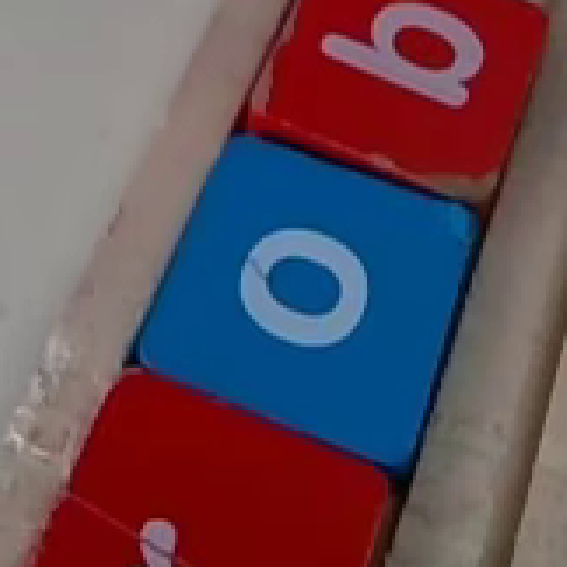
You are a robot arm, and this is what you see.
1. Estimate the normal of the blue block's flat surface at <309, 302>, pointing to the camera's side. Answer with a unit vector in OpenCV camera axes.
(0.07, -0.42, -0.90)
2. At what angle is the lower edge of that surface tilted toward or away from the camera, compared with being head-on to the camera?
Toward by 25°.
